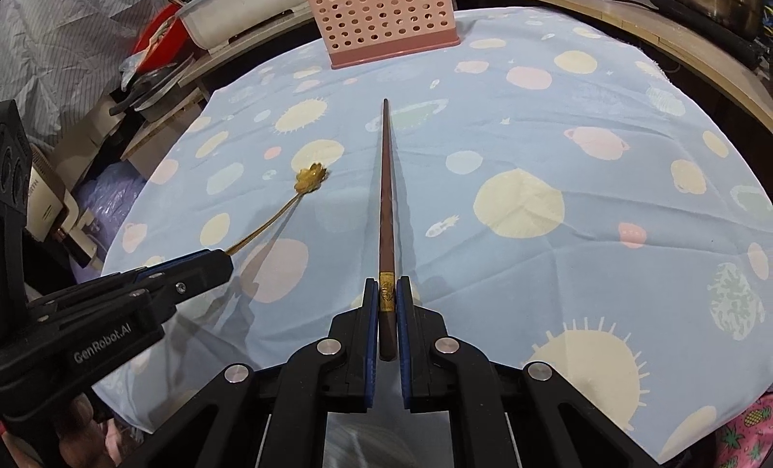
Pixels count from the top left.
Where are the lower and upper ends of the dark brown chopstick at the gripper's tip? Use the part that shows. (387, 361) and (386, 99)
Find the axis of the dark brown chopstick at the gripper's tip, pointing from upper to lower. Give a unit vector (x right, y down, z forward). [0.00, 0.72, -0.70]
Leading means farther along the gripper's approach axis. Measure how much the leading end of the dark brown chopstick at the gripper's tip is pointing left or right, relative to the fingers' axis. Left by 1°
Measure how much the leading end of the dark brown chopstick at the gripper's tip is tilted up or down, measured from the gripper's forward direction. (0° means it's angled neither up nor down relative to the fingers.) Up by 27°
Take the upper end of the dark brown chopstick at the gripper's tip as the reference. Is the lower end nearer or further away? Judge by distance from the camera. Nearer
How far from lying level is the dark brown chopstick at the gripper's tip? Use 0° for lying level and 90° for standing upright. 7°
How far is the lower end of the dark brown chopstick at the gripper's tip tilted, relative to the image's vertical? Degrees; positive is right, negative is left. 0
